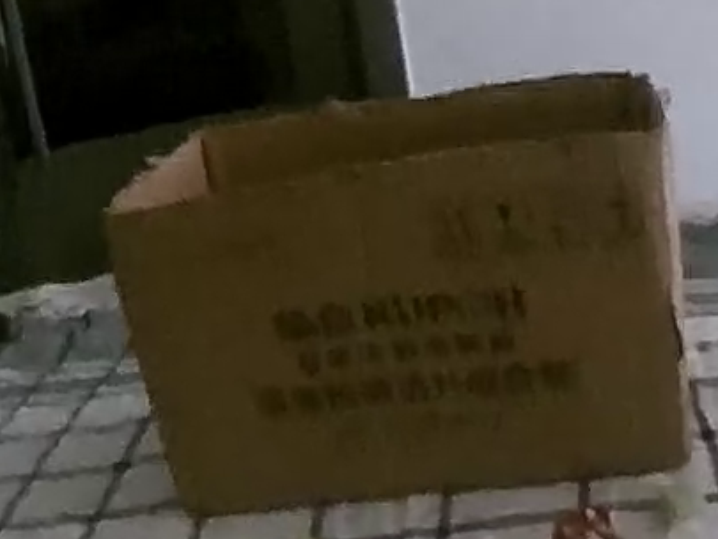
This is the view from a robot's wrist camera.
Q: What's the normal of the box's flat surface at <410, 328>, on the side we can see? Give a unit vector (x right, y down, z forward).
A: [-0.17, 0.35, -0.92]
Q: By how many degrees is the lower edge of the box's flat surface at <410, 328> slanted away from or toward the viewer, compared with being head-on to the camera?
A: 24° away
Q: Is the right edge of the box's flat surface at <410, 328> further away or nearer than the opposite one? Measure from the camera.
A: nearer
